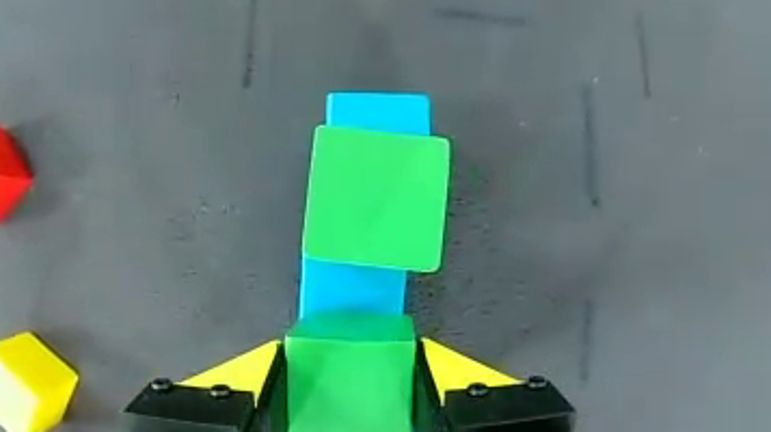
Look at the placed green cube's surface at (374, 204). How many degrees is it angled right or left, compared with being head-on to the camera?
right by 1 deg

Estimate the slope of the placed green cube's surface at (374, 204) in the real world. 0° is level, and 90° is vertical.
3 deg

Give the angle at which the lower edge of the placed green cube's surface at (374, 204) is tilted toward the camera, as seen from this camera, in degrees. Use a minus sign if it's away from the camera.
0

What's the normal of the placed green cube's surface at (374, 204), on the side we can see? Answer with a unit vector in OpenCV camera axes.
x=0.04, y=0.03, z=-1.00

